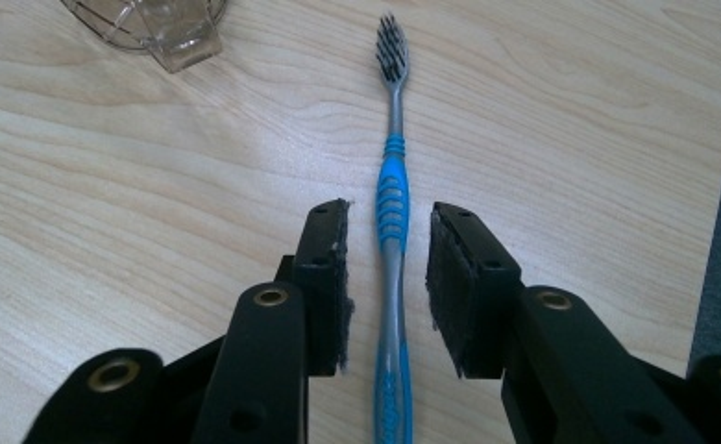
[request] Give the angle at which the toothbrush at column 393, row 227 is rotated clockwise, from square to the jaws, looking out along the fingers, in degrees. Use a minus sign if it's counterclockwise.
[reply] 2
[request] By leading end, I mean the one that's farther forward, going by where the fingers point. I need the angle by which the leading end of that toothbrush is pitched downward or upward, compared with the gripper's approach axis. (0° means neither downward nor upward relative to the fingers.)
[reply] Up by 54°.
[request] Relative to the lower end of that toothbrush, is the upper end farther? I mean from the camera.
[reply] Yes.
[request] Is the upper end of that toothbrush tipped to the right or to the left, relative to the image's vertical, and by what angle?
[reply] 0°.
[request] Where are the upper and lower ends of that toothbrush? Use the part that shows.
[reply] column 394, row 15 and column 391, row 443
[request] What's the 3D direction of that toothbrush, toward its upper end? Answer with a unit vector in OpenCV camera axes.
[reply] x=0.03, y=-0.95, z=0.31
